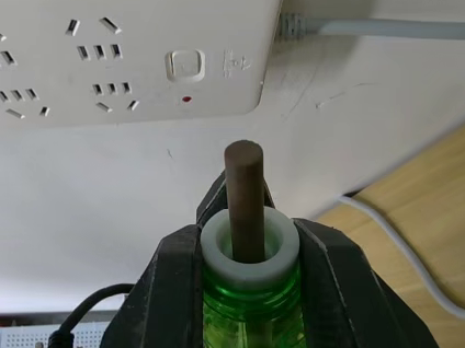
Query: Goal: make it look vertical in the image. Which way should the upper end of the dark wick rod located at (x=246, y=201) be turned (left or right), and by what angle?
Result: Turn it right by 2 degrees
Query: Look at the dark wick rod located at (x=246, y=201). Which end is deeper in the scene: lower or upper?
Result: Lower
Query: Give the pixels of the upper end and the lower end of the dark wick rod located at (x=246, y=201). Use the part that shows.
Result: (x=243, y=140) and (x=248, y=263)
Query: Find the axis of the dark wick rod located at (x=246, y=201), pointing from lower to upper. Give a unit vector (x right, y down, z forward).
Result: [-0.05, -0.83, -0.55]
